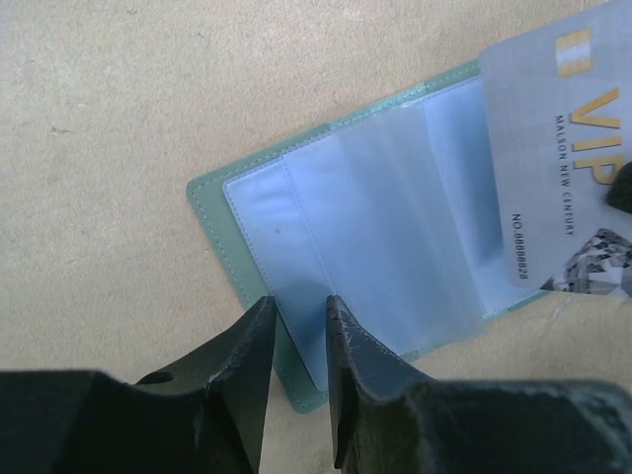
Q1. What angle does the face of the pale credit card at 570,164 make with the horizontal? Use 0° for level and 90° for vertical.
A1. 49°

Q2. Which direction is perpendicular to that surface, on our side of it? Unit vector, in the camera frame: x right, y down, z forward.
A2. (-0.64, 0.27, -0.72)

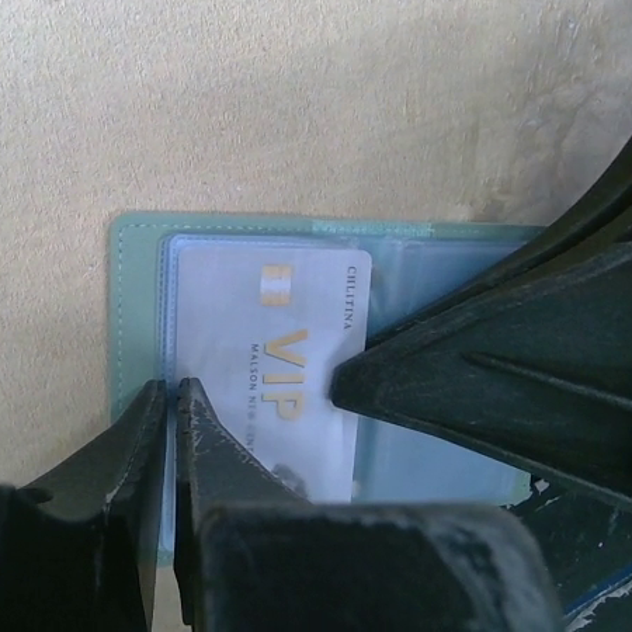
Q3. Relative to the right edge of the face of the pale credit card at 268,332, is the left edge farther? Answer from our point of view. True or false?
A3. false

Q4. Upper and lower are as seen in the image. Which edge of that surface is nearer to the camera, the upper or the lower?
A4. upper

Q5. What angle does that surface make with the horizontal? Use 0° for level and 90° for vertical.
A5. 7°

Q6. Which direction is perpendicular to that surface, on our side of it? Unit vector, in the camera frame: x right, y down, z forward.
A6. (0.39, 0.17, -0.90)

